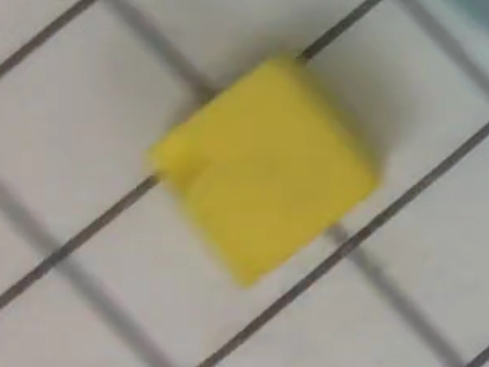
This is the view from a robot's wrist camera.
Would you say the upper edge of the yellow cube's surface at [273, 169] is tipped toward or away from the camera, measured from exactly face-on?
toward the camera
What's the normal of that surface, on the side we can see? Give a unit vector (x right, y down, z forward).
x=-0.11, y=0.17, z=-0.98
